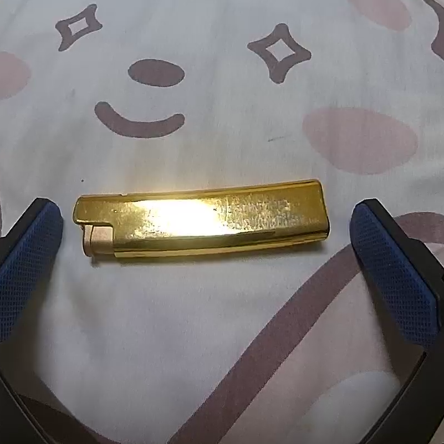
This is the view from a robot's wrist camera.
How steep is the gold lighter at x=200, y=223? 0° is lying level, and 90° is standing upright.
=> 0 deg.
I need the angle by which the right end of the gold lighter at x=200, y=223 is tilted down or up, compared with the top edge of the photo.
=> 4 deg up.
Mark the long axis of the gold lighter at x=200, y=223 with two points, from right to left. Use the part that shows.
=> x=326, y=208 and x=73, y=227
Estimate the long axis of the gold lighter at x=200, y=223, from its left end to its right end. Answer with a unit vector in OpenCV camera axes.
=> x=1.00, y=-0.09, z=0.03
